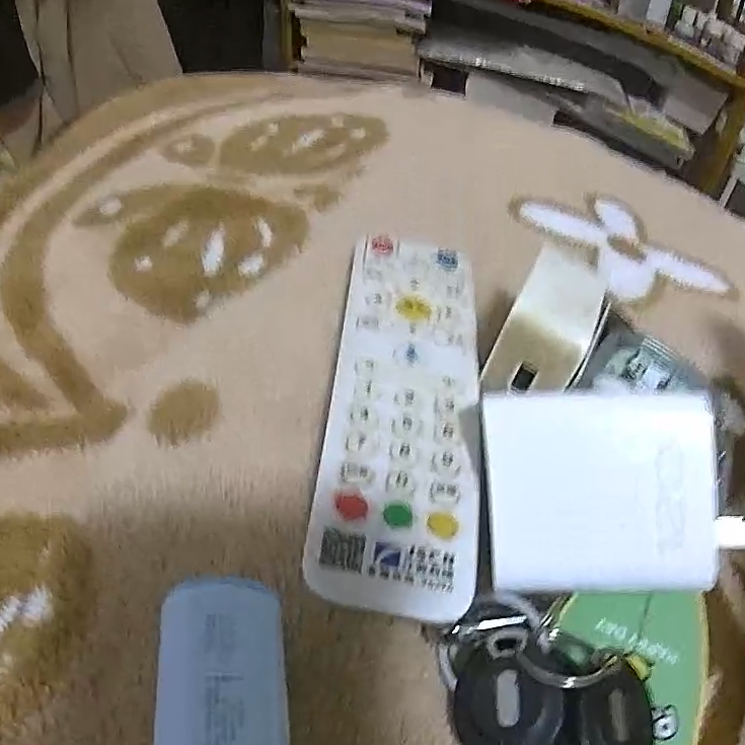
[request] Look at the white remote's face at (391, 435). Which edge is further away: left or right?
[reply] Right.
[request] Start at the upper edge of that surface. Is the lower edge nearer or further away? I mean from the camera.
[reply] Nearer.
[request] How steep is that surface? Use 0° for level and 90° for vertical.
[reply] 3°.
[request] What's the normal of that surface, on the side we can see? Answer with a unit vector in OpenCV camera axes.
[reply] [0.13, -0.69, -0.72]
